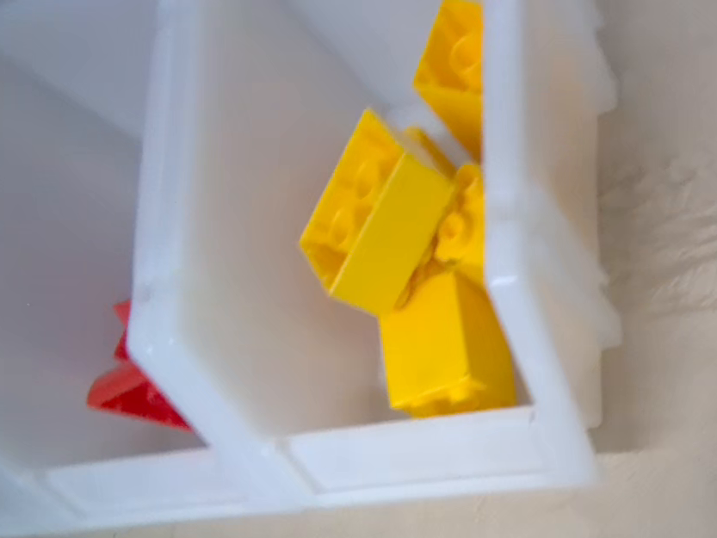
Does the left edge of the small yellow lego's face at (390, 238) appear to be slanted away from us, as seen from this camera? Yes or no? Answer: No
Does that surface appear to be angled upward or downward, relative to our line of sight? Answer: Down
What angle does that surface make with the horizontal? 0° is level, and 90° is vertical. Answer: 78 degrees
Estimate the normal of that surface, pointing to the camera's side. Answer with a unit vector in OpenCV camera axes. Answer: (0.30, 0.40, -0.87)
